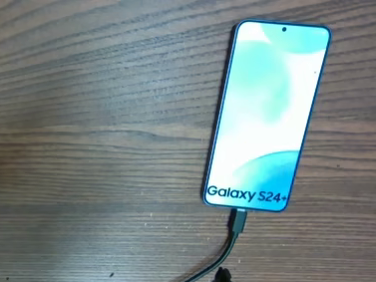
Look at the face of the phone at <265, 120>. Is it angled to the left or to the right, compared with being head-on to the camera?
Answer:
to the right
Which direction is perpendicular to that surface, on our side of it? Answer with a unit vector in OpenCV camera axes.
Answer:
[0.29, 0.08, -0.95]
